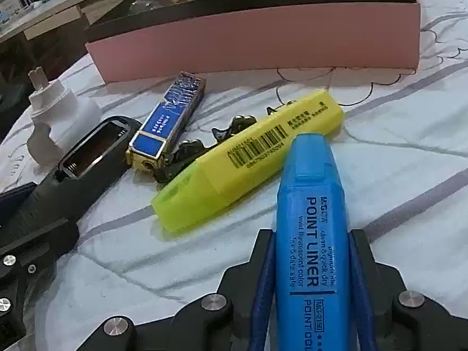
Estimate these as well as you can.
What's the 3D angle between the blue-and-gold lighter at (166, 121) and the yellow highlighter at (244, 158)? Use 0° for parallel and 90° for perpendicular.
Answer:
43°.
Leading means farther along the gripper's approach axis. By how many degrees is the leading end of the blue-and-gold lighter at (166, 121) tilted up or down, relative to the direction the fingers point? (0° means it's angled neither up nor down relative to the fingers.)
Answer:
Up by 31°.
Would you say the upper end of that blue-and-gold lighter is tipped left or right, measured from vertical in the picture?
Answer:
Right.
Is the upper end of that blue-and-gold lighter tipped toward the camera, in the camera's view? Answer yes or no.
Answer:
No.
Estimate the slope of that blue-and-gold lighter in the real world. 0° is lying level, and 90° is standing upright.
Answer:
0°.
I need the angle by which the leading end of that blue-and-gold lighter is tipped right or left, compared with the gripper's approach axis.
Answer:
Right by 8°.
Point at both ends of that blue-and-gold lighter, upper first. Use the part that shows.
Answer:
(197, 75) and (138, 169)
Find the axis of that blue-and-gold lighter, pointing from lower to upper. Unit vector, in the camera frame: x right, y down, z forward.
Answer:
(0.26, -0.75, 0.61)
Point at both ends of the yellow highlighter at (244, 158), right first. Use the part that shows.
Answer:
(330, 92) and (161, 227)
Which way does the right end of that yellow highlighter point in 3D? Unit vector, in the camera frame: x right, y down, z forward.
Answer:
(0.77, -0.63, 0.10)
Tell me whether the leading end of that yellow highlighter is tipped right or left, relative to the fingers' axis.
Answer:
Right.
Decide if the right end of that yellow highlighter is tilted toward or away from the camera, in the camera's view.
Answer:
Away from the camera.
